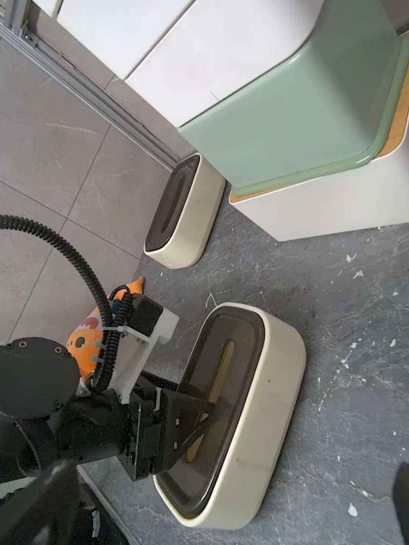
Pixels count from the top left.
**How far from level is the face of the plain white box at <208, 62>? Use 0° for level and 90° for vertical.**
89 degrees

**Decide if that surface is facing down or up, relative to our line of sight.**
down

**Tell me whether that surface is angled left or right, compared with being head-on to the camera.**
left

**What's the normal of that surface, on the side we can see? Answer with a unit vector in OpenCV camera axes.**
(-0.36, 0.91, -0.21)

